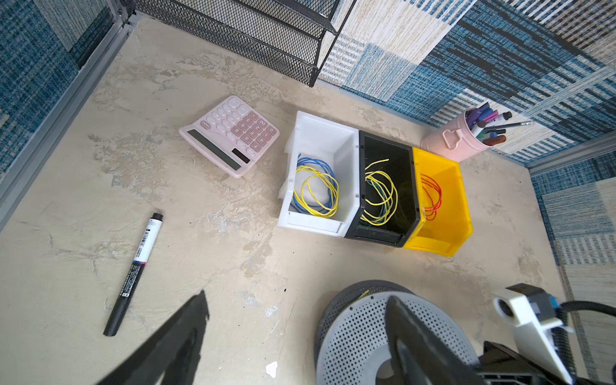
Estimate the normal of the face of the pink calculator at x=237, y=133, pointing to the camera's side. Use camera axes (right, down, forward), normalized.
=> [0.40, -0.42, -0.81]
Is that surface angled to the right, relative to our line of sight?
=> yes
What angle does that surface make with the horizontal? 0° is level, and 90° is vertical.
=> 8°
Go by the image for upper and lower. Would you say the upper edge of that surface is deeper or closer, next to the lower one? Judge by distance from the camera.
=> deeper
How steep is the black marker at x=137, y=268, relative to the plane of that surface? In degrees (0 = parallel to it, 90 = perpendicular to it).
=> 8°
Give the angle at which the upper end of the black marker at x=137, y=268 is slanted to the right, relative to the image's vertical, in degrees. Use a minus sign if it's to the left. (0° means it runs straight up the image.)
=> 22
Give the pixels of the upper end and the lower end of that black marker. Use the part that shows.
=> x=159, y=213 and x=109, y=336
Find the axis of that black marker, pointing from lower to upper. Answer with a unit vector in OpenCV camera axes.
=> [0.14, -0.92, 0.37]
